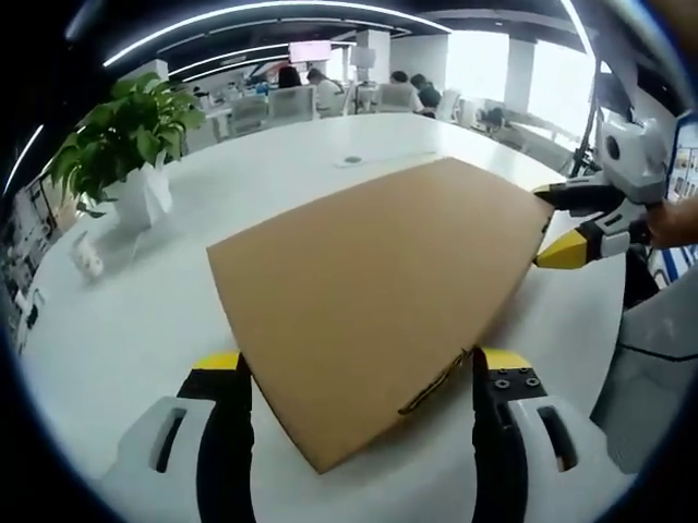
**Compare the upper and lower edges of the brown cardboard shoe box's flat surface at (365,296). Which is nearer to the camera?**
Lower.

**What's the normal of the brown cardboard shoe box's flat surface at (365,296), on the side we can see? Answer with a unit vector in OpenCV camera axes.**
x=-0.03, y=-0.68, z=-0.73

